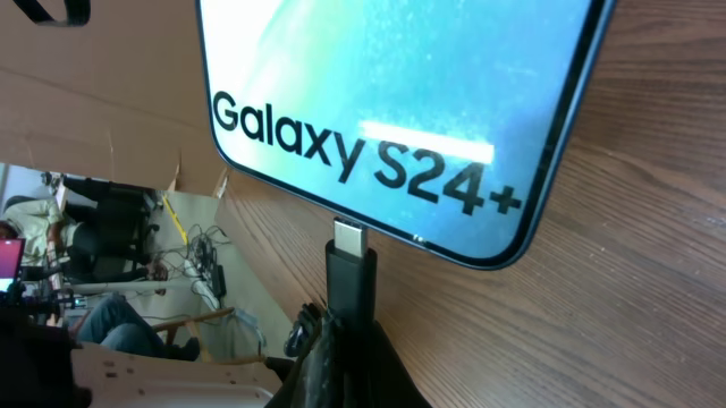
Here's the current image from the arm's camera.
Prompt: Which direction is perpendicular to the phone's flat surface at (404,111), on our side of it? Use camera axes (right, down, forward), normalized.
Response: x=-0.52, y=0.32, z=-0.79

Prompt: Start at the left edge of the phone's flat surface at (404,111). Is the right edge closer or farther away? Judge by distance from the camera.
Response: closer

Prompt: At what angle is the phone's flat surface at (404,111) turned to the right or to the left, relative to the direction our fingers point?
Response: left by 31 deg

